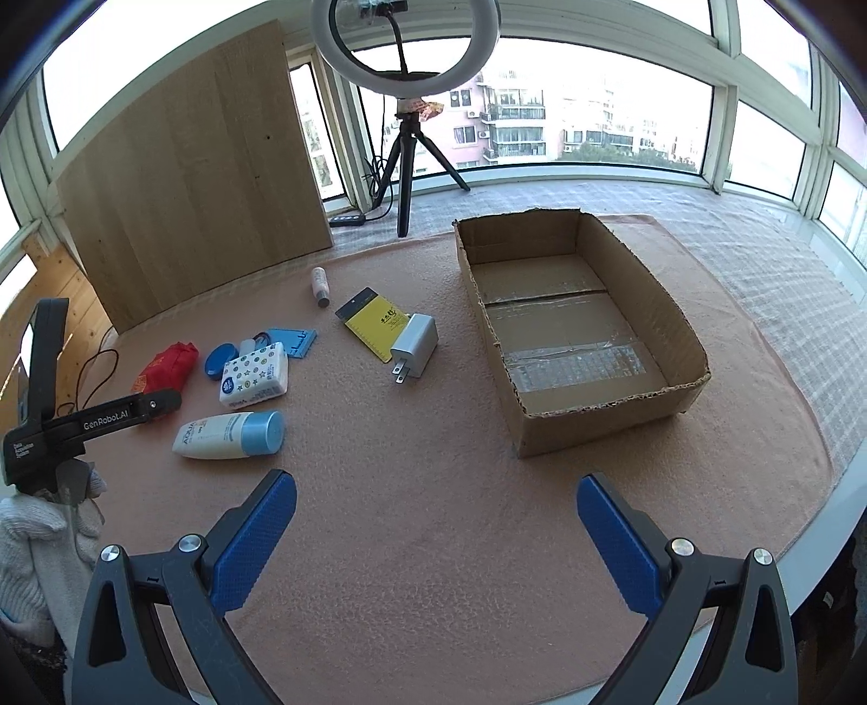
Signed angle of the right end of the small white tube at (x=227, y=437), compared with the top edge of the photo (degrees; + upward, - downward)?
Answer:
8
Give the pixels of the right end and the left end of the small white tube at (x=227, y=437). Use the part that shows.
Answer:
(x=284, y=429) and (x=171, y=444)
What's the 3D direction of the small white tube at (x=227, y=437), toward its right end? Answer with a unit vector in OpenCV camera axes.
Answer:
(0.98, -0.18, -0.06)
